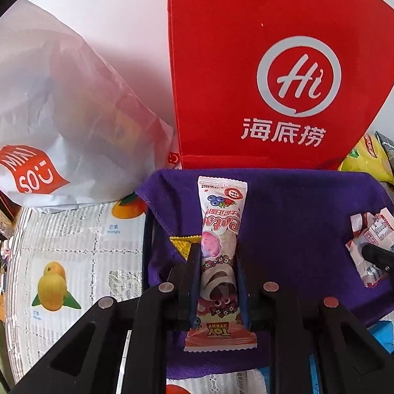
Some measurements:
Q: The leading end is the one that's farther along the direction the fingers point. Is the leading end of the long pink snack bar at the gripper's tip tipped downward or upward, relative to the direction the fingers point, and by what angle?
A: Upward by 37 deg
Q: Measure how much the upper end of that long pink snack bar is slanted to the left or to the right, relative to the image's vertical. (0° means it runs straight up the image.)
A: To the right by 3 deg
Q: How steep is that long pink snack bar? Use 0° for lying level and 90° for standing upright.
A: 6 deg
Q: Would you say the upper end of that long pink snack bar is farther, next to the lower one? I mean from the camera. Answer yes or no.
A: Yes
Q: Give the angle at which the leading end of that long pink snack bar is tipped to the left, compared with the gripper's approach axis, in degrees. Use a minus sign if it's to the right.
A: -4
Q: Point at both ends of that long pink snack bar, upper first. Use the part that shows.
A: <222, 176> and <214, 353>
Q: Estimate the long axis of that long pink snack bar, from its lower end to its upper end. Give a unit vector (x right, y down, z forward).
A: (0.11, -0.78, 0.61)
